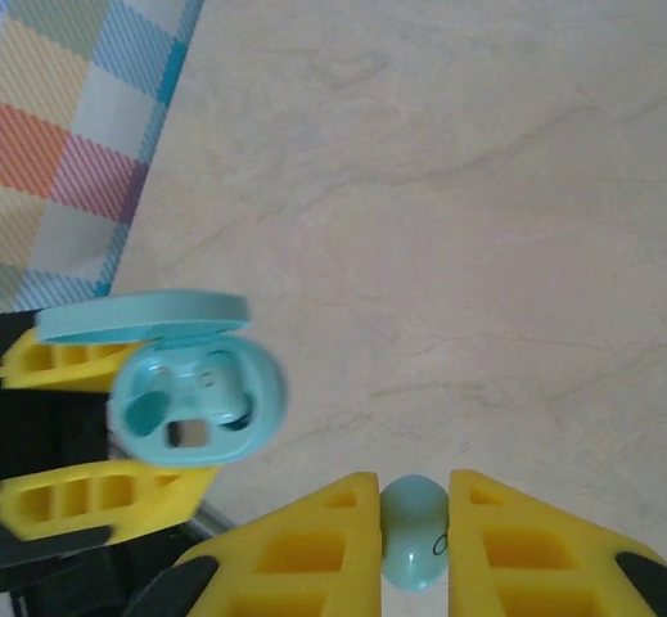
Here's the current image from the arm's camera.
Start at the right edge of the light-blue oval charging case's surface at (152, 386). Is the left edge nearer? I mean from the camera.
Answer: no
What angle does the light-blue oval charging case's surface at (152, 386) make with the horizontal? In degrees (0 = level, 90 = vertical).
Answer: 16°
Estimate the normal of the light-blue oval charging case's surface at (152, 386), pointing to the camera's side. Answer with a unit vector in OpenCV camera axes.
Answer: x=-0.36, y=-0.12, z=-0.92
